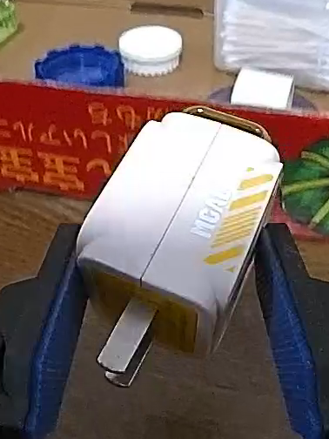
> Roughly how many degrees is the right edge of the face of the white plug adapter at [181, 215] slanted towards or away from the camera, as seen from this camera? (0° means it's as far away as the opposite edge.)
0 degrees.
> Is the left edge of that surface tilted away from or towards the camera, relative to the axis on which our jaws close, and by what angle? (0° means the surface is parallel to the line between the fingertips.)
Away by 1 degree.
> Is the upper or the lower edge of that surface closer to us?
Lower.
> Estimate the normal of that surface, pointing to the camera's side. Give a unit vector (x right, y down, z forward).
[-0.02, -0.45, -0.89]
